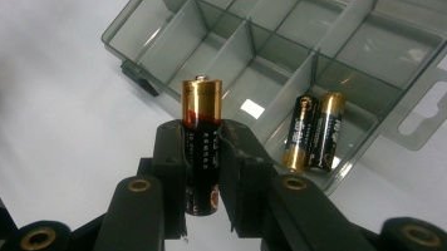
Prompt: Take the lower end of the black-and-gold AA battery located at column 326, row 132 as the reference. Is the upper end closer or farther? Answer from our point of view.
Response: farther

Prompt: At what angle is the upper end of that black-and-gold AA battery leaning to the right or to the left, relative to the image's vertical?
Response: 12 degrees right

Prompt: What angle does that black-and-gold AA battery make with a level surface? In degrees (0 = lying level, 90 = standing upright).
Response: 1 degree

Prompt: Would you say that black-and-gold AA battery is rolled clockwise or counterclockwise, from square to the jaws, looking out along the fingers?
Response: CW

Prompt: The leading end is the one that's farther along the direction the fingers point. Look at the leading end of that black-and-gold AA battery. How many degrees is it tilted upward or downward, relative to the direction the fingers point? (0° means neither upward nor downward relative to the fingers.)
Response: 64 degrees up

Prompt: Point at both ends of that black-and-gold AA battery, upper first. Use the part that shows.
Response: column 334, row 92 and column 318, row 170

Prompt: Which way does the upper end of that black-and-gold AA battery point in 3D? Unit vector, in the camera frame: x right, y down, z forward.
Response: x=0.24, y=-0.94, z=0.25

